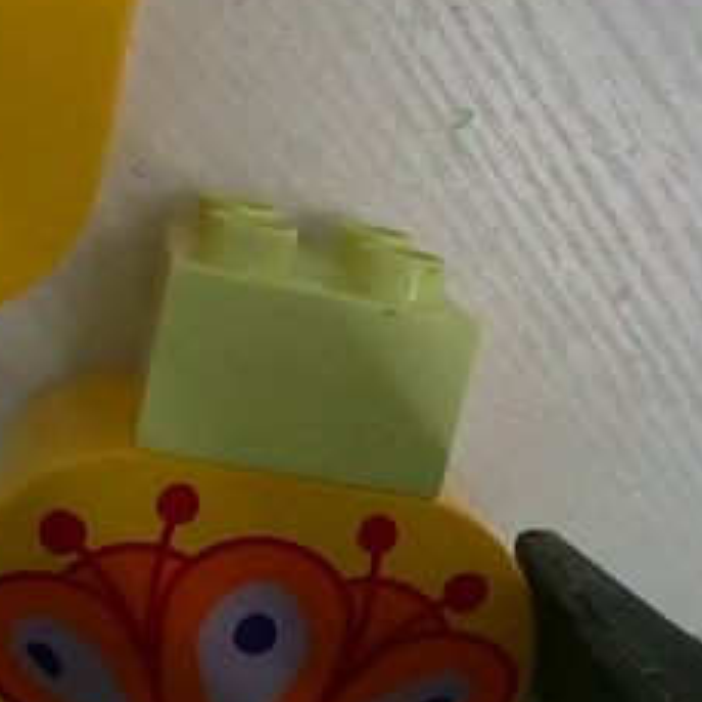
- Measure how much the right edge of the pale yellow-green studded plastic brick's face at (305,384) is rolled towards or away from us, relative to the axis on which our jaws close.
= away from us by 6°
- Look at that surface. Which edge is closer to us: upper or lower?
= the upper edge
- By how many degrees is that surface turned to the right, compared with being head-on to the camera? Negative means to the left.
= 6
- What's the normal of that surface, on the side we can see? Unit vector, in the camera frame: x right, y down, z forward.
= [0.14, 0.12, -0.98]
